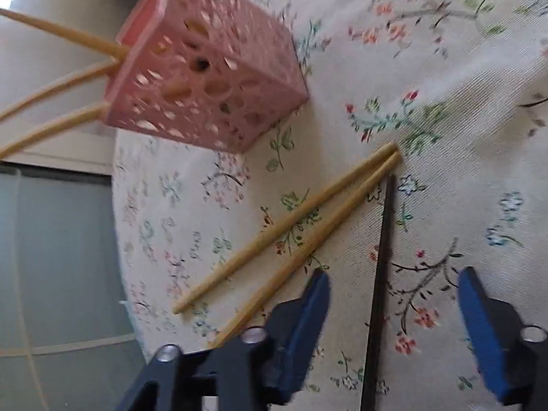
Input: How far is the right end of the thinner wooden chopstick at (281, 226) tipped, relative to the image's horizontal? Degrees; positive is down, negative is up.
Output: -37
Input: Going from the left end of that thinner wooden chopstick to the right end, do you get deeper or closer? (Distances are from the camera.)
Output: Closer
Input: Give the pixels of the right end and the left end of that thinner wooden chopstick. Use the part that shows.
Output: (396, 145) and (173, 312)
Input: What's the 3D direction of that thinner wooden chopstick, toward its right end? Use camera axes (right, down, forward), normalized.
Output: x=0.64, y=-0.51, z=-0.58
